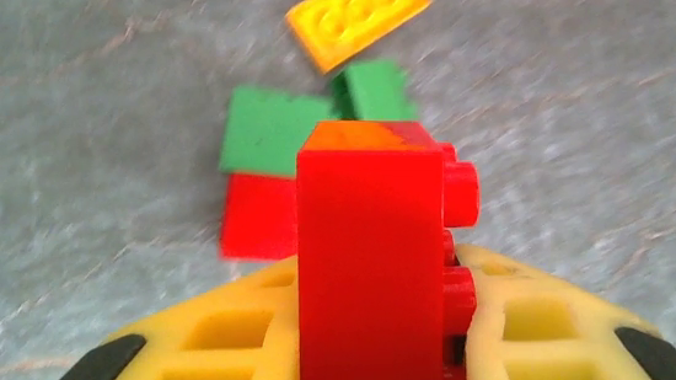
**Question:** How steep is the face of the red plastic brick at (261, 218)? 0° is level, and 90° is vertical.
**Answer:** 1°

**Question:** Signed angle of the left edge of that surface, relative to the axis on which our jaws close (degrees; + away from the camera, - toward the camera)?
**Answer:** -22

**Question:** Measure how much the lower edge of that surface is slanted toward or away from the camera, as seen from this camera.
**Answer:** away by 5°

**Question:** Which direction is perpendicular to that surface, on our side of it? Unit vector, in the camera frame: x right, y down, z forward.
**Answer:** [0.25, 0.04, -0.97]

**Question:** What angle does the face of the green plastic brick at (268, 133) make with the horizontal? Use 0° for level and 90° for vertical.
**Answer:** 1°

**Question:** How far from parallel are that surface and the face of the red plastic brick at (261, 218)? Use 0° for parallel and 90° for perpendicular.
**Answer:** 2°

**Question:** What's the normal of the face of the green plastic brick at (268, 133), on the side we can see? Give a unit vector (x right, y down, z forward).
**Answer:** [0.23, 0.01, -0.97]

